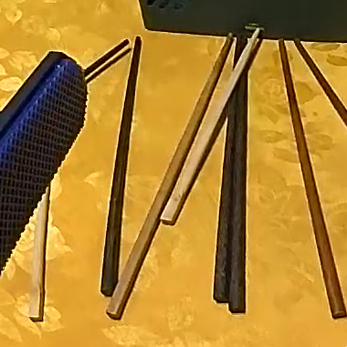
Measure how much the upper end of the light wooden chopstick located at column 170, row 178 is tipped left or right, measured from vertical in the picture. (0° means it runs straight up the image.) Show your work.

Ends: upper column 231, row 35; lower column 111, row 317
Result: 23° right

